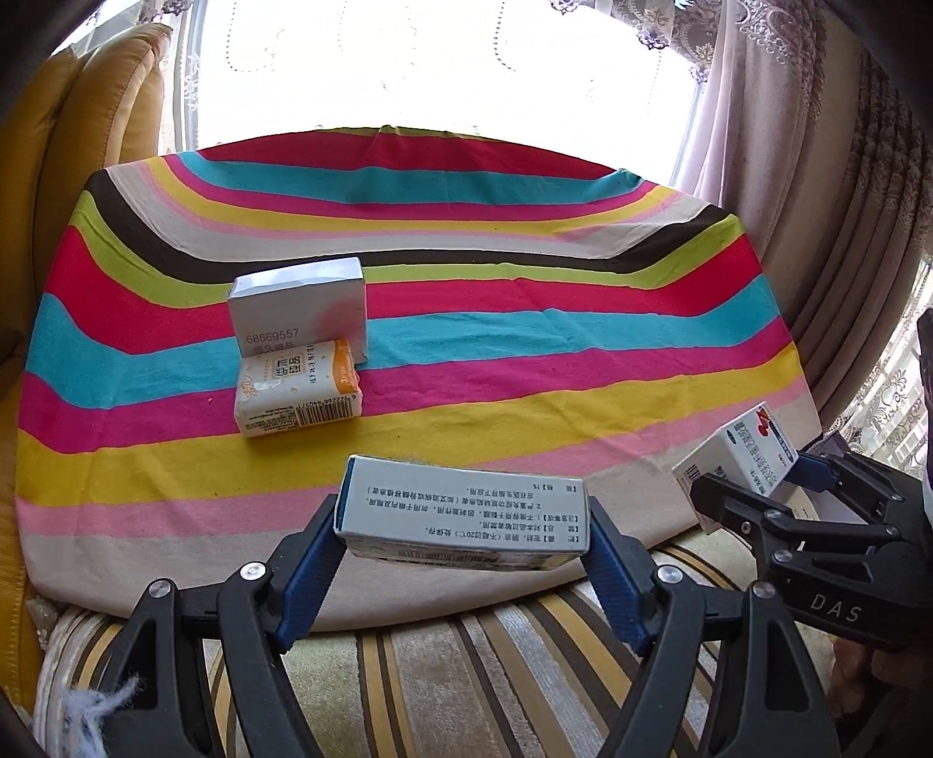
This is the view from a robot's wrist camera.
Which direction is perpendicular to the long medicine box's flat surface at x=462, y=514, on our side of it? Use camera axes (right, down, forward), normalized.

x=0.12, y=-0.59, z=-0.80

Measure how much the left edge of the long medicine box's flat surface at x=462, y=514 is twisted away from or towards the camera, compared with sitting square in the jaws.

5° towards

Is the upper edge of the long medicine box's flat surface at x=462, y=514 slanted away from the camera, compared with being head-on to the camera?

yes

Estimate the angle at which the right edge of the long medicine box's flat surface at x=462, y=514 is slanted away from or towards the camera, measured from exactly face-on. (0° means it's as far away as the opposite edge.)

7° away

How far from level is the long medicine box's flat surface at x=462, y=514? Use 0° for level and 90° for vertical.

12°

